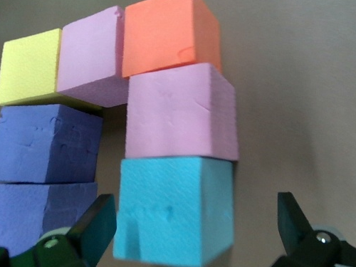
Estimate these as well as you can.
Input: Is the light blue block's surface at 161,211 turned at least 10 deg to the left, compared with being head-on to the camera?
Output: Yep.
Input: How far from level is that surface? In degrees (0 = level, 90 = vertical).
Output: 2 deg.
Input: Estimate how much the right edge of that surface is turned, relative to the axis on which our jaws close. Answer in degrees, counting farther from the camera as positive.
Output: -19
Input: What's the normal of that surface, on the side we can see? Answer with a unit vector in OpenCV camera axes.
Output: [-0.44, -0.16, -0.88]
